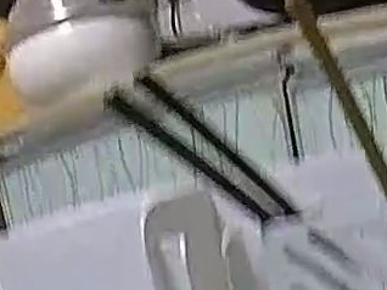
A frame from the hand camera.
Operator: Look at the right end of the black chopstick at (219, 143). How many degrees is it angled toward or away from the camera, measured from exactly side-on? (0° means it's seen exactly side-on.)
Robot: 0 degrees
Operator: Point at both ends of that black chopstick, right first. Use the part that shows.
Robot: (296, 216) and (140, 74)
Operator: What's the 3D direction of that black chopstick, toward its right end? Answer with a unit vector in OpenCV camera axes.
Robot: (0.71, 0.70, -0.03)
